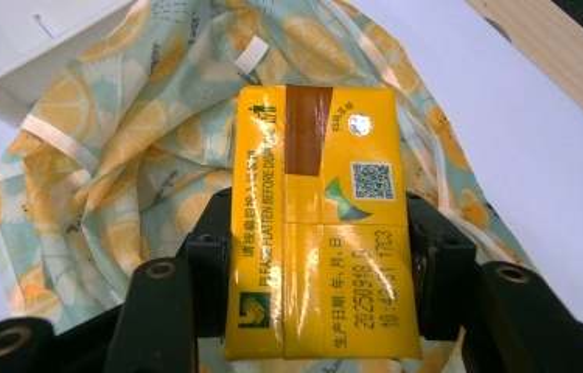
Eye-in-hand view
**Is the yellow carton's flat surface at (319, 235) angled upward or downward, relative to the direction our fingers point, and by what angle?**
up by 35 deg

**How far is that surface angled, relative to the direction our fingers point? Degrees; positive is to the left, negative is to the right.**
0

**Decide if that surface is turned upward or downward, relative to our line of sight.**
up

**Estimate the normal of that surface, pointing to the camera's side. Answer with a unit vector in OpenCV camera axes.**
x=0.03, y=-0.29, z=-0.96

